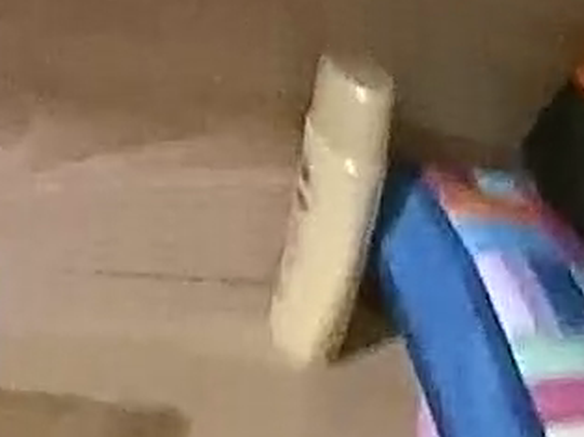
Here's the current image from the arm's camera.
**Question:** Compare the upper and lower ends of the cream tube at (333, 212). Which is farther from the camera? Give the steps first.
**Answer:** Ends: upper (356, 54); lower (300, 369)
Axis, lower to upper (right, down, forward): (0.16, -0.87, -0.48)
Result: Lower.

